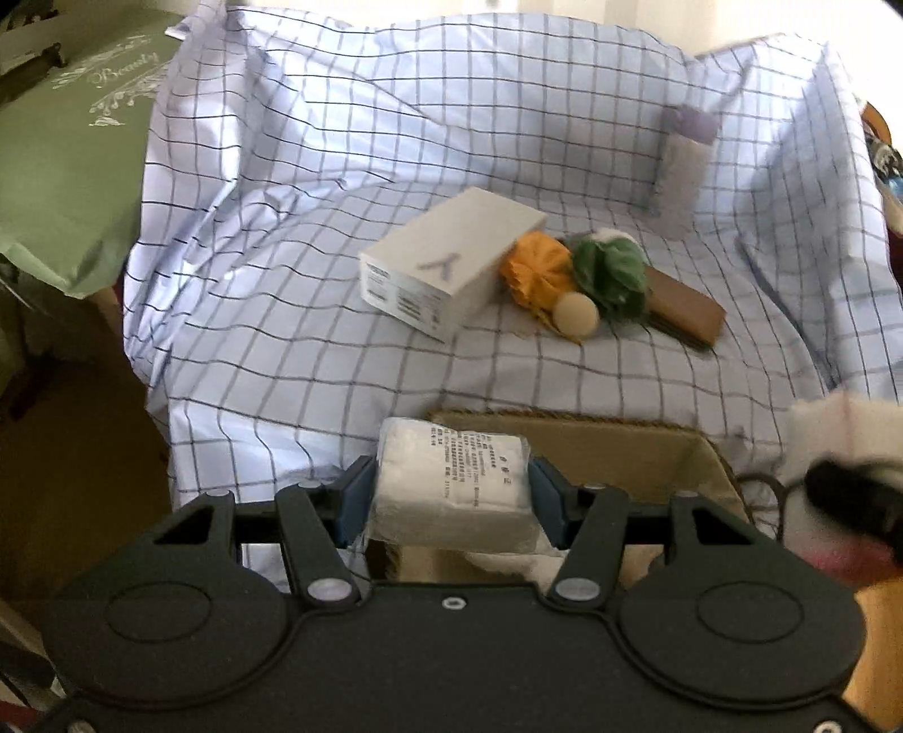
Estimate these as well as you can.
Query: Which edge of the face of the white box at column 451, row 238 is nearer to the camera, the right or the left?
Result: left
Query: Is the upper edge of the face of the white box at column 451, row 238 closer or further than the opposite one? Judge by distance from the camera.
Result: further
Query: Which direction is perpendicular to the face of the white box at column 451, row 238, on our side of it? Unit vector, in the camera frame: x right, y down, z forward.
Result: [0.09, -0.65, -0.75]
